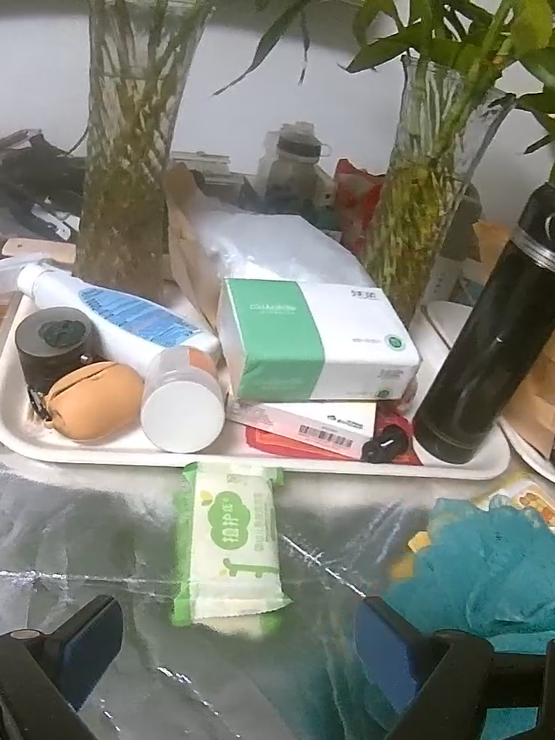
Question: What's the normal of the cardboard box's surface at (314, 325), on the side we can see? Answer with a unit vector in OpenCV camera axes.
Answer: (0.20, -0.69, -0.70)

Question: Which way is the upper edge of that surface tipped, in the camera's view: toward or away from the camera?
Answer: Away from the camera.

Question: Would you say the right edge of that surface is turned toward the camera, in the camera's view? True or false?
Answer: False.

